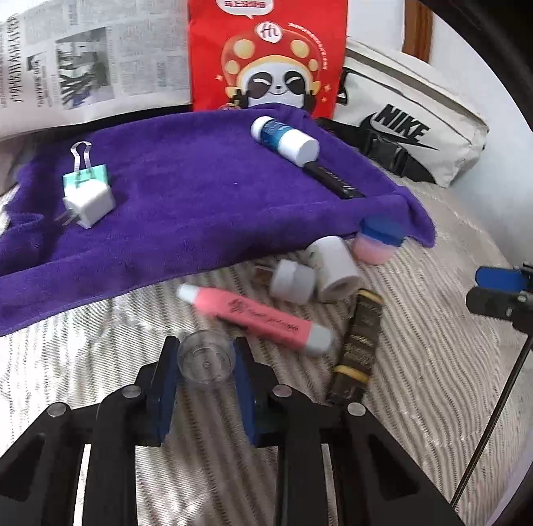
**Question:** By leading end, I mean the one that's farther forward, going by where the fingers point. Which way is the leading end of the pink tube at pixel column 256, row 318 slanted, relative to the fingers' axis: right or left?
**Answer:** left

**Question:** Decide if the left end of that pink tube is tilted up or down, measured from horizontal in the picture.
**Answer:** up

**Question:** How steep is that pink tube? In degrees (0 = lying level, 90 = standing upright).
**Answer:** 1 degree

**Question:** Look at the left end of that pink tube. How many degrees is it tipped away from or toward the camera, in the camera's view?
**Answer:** 0 degrees

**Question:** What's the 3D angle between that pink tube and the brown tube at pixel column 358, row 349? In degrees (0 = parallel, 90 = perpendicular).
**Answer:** 82 degrees

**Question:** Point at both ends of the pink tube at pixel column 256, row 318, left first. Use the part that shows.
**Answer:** column 177, row 288 and column 334, row 346

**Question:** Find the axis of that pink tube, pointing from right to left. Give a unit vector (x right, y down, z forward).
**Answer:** [-0.95, -0.32, 0.03]

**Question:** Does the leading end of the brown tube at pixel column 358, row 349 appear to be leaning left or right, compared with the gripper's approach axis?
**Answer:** right

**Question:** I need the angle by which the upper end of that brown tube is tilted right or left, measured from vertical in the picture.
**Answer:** 15 degrees right

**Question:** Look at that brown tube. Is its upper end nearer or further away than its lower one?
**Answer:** further away

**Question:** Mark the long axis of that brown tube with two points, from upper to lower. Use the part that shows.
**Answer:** column 371, row 290 and column 339, row 406

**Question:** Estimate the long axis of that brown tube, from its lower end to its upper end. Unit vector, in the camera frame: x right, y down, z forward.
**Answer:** [0.39, -0.65, 0.65]

